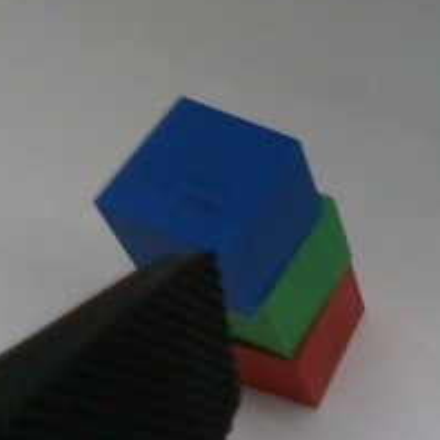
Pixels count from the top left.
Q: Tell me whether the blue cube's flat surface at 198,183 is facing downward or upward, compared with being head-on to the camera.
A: upward
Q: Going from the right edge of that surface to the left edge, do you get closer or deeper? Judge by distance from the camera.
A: deeper
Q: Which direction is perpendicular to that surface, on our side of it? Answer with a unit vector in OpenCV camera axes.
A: (-0.23, -0.47, -0.85)
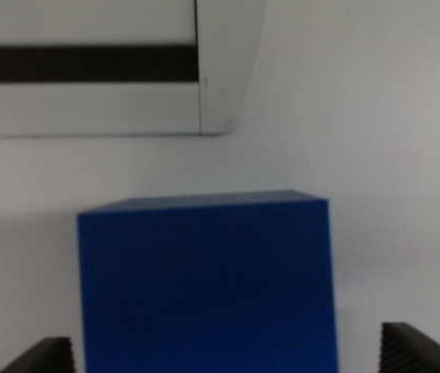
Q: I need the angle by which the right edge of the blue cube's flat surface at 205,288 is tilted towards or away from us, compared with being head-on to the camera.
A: 3° towards us
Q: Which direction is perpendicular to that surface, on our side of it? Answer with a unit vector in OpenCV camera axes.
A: (-0.02, 0.05, -1.00)
